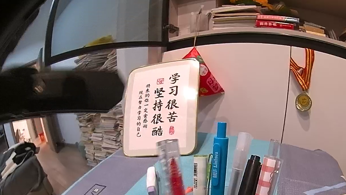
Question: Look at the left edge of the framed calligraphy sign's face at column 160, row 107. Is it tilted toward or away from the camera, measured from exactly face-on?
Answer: Away from the camera.

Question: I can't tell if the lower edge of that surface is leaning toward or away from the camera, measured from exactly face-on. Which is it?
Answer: Toward the camera.

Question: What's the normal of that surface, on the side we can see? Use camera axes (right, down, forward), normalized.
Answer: (-0.32, -0.30, -0.90)

